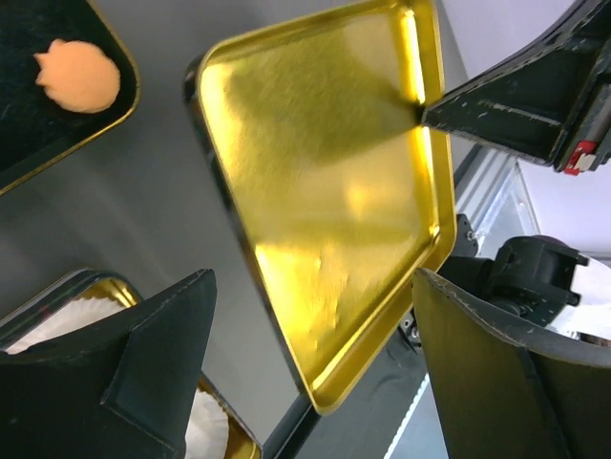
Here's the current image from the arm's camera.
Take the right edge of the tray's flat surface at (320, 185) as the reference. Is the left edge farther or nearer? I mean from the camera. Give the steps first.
Normal (right, down, forward): [0.72, 0.10, -0.69]
Result: nearer
